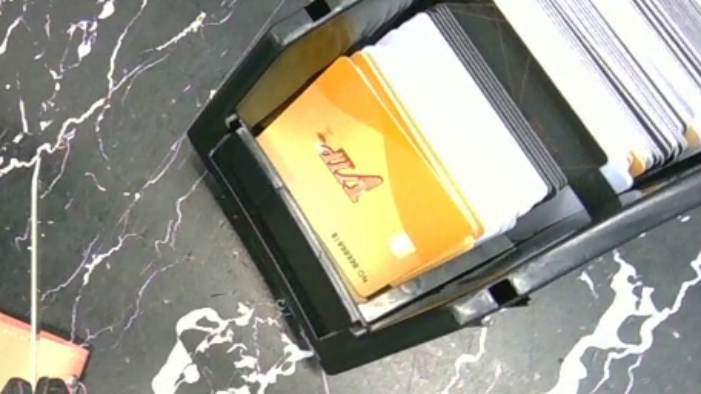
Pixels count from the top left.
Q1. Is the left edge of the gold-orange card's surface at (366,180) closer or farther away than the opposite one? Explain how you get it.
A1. Normal (right, down, forward): (-0.24, -0.01, -0.97)
Result: farther away

